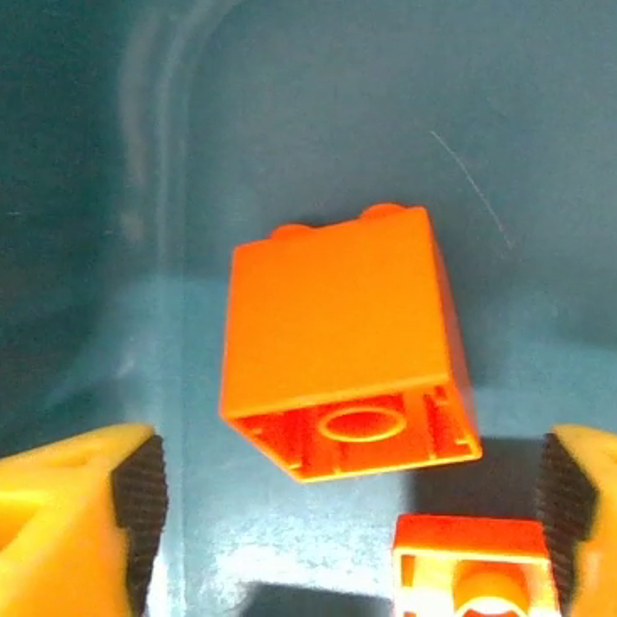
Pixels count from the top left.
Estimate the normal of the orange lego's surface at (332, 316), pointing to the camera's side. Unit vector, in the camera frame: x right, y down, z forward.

[-0.33, -0.45, -0.83]

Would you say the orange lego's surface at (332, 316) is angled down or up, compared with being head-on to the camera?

up

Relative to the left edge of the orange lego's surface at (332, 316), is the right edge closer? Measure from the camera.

yes

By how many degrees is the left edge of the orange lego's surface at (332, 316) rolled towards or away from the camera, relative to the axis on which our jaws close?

away from the camera by 16 deg

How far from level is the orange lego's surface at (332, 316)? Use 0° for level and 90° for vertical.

43 deg

